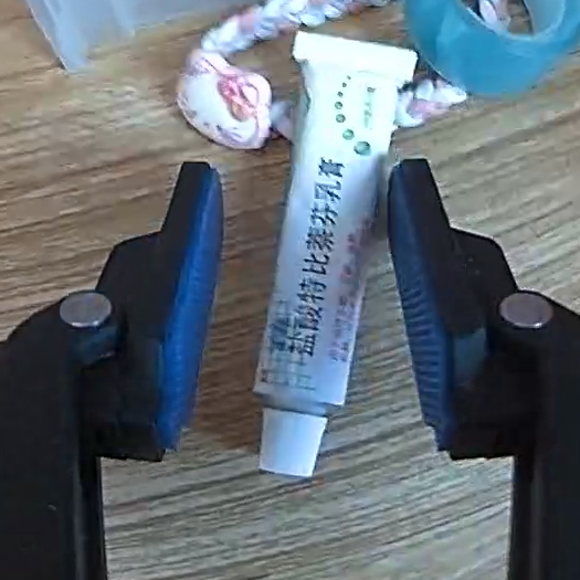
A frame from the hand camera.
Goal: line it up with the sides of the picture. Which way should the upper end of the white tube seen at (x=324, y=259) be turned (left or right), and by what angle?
turn it left by 9 deg
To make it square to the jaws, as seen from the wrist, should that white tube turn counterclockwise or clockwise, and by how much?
turn it counterclockwise by 11 deg
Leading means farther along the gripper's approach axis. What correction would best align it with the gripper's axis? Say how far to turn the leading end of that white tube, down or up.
turn it down by 54 deg
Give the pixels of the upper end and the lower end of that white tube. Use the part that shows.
(x=355, y=38) and (x=288, y=475)
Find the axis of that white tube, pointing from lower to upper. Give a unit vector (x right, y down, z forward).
x=0.15, y=-0.99, z=-0.04
